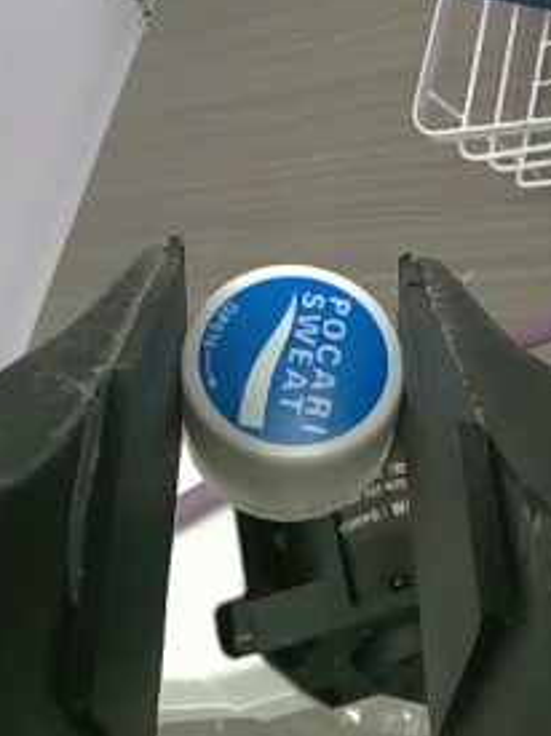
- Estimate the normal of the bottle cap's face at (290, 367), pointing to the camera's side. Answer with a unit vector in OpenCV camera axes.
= x=0.09, y=-0.48, z=-0.87
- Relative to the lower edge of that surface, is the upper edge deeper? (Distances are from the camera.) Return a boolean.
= True
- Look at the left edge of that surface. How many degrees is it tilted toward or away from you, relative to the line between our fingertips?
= Toward me by 7 deg
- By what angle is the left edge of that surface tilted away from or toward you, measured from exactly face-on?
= Toward me by 7 deg
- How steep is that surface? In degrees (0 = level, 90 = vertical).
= 45 deg
